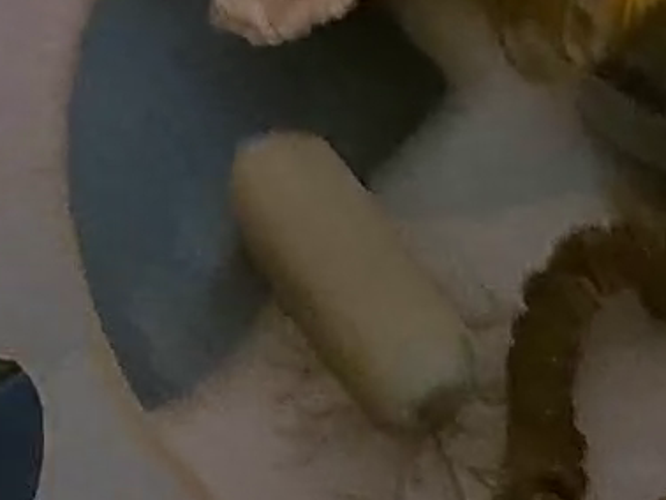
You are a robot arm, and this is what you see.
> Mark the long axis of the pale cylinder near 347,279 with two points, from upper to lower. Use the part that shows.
256,138 and 441,418
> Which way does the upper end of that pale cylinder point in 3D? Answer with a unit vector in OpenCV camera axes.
[-0.50, -0.77, 0.40]
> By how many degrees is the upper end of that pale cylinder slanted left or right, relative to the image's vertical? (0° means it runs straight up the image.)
33° left
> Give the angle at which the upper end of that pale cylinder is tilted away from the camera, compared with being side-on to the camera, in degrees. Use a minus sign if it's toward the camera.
22
